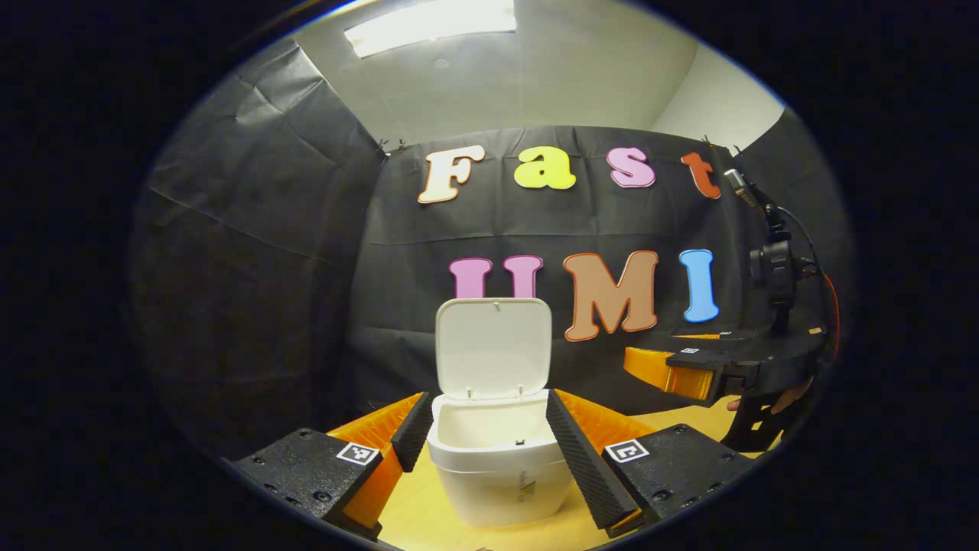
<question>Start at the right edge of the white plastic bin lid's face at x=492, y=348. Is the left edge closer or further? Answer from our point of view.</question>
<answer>closer</answer>
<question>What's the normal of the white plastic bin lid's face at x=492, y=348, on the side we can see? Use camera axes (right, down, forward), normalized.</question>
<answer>(0.16, -0.06, -0.99)</answer>
